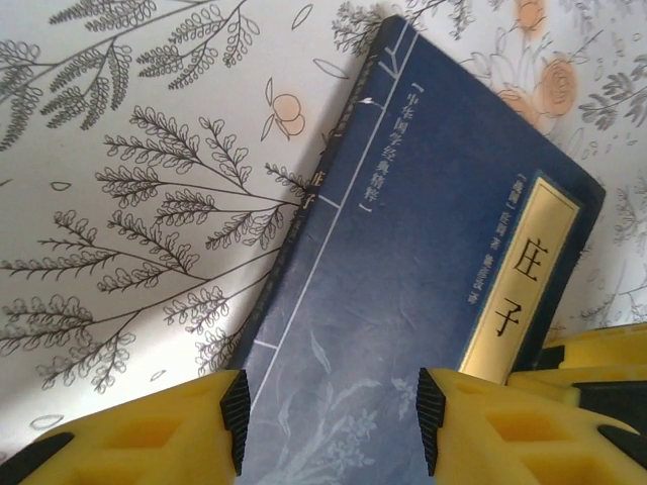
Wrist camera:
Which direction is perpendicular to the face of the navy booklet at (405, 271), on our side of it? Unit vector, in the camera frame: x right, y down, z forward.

x=0.42, y=0.09, z=-0.90

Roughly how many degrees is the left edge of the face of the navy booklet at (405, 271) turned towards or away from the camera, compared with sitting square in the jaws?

towards by 26 degrees

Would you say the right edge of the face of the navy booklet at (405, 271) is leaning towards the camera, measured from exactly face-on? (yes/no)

no

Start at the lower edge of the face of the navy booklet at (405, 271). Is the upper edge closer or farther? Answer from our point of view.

closer

